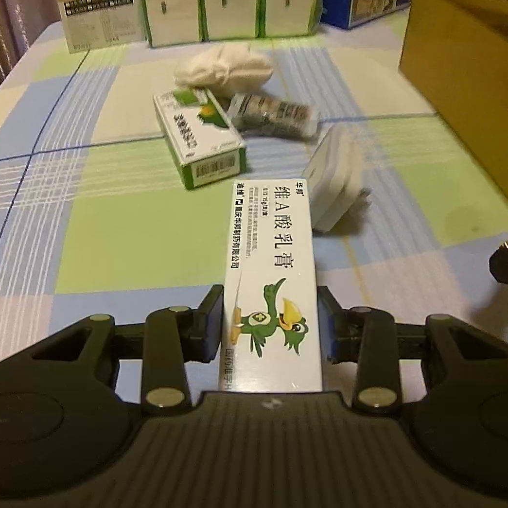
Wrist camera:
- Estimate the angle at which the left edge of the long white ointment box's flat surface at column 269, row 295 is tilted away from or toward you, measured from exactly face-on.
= Away from me by 2°
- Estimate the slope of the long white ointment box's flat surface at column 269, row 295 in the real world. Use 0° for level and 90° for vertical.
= 3°
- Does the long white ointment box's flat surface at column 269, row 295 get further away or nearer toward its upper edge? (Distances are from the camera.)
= Further away
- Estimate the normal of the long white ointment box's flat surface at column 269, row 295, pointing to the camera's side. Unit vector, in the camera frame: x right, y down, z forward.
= [-0.06, -0.55, -0.83]
